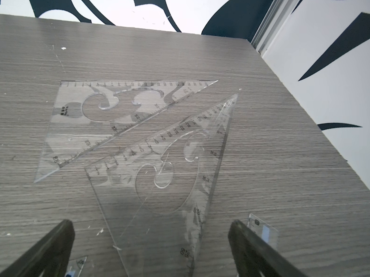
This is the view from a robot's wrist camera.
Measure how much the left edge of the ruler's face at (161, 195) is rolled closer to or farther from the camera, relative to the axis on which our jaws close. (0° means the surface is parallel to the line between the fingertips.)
6 deg closer to the camera.
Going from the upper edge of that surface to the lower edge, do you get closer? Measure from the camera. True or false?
True.
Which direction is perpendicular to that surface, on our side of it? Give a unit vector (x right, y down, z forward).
(0.24, -0.59, -0.77)
